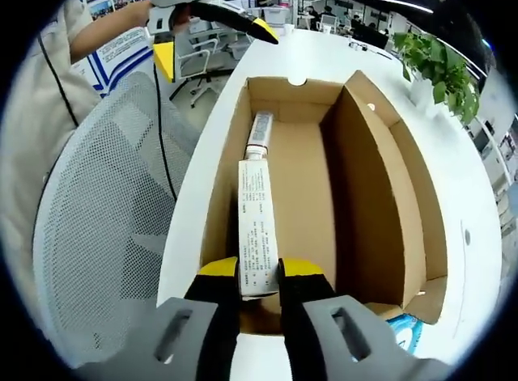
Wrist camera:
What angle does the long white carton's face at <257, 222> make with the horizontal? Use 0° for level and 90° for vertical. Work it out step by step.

Normal (right, down, forward): (0.01, -0.55, -0.84)
Up: (-0.06, -0.47, -0.88)
Result: 6 degrees

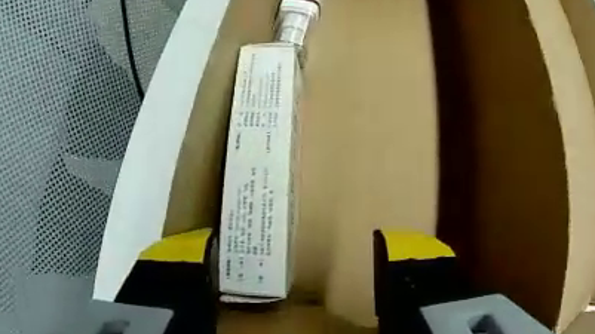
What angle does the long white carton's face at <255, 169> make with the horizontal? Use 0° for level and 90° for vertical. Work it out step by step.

Normal (right, down, forward): (-0.06, -0.23, -0.97)
Up: (-0.06, -0.24, -0.97)
Result: 1 degree

